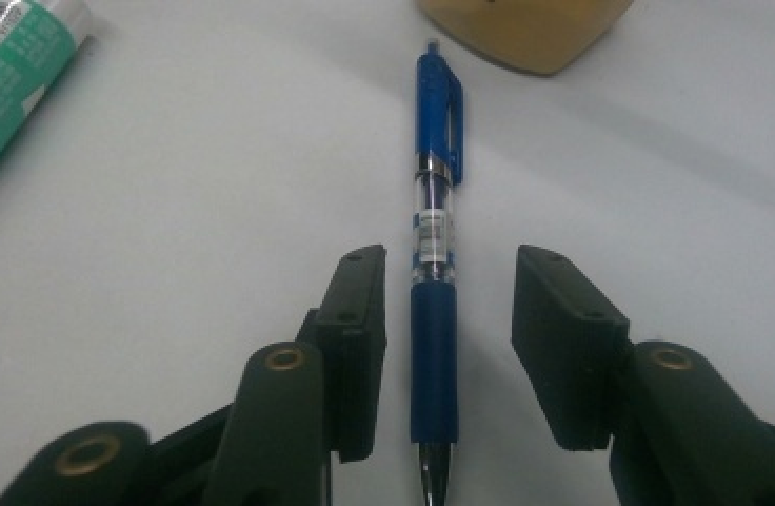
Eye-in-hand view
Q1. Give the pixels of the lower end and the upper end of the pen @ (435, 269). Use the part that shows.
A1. (429, 505) and (440, 40)

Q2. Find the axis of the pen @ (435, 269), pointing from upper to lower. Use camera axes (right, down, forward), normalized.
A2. (-0.07, 0.89, -0.46)

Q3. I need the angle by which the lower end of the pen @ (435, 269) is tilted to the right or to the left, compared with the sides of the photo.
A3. 1 deg left

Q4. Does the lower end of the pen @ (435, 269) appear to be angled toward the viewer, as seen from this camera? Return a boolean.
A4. True

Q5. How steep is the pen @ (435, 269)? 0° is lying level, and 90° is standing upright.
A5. 0 deg

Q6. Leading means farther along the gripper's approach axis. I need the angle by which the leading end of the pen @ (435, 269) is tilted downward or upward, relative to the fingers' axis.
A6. 45 deg up

